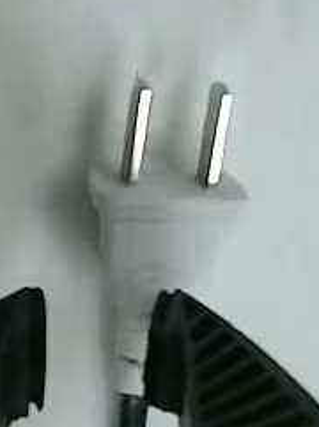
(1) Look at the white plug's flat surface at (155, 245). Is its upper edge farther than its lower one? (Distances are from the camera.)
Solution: No.
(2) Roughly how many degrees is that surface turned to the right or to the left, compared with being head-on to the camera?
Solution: Right by 18 deg.
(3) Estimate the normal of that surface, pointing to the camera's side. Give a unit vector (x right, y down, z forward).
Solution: x=0.27, y=0.43, z=-0.86
